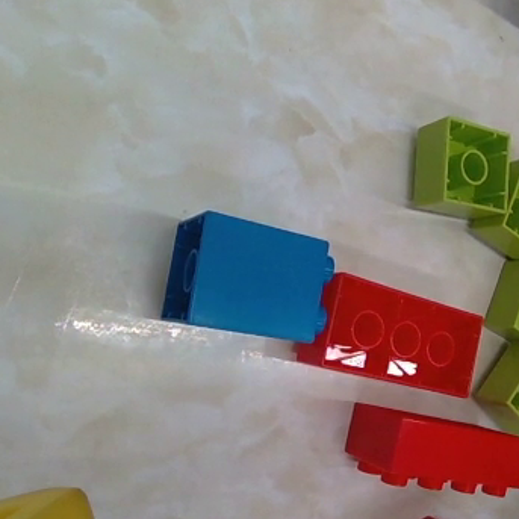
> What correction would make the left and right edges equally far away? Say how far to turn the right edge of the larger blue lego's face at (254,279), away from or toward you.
turn it 21 degrees toward me
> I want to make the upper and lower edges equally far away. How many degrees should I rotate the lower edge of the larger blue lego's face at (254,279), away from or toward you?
turn it 3 degrees away from me
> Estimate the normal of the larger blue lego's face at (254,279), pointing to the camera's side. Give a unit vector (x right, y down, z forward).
x=0.36, y=-0.08, z=-0.93
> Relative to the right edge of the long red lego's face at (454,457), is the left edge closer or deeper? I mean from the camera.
closer
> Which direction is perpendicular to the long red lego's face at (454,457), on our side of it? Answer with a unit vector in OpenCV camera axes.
x=0.34, y=-0.04, z=-0.94
